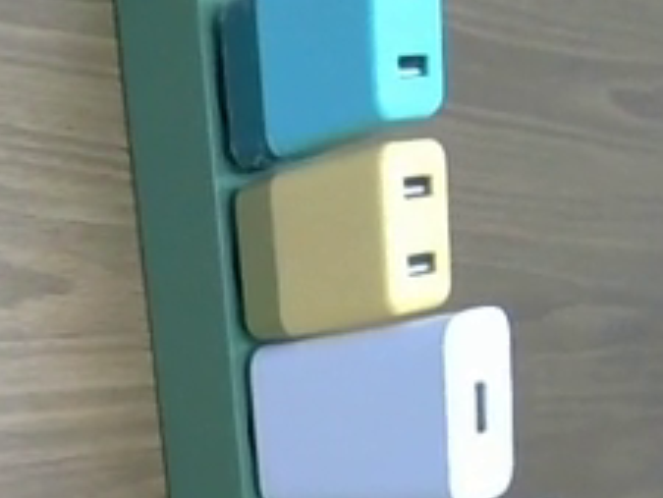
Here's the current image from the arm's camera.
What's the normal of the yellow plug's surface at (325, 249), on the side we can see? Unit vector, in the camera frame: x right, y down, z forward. x=-0.56, y=0.05, z=-0.83
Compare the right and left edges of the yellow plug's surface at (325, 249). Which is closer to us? Right.
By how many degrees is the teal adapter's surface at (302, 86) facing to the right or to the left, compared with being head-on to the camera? 35 degrees left.
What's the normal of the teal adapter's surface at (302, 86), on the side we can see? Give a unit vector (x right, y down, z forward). x=-0.55, y=0.05, z=-0.83
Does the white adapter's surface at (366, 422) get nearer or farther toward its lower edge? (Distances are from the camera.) Farther.
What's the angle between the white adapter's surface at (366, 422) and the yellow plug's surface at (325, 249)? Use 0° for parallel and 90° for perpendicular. 3 degrees.
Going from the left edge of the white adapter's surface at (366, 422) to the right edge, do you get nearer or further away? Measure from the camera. Nearer.
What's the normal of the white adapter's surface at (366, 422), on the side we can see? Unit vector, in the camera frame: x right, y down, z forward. x=-0.59, y=0.07, z=-0.80
